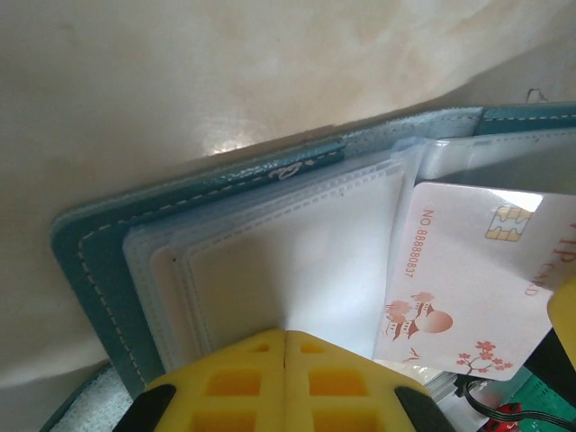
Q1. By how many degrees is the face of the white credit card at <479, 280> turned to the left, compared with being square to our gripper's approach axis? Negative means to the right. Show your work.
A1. Normal (right, down, forward): (-0.09, 0.56, -0.82)
Fingers: (-0.01, -0.43, 0.90)
Result: 5

